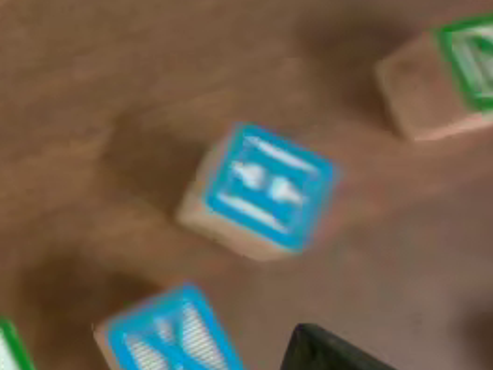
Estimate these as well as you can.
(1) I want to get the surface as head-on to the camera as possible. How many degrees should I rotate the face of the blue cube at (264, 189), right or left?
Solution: Turn it 19 degrees left
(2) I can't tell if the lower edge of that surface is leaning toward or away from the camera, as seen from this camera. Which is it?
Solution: Toward
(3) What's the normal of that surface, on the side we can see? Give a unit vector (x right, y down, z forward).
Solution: [0.30, -0.25, -0.92]
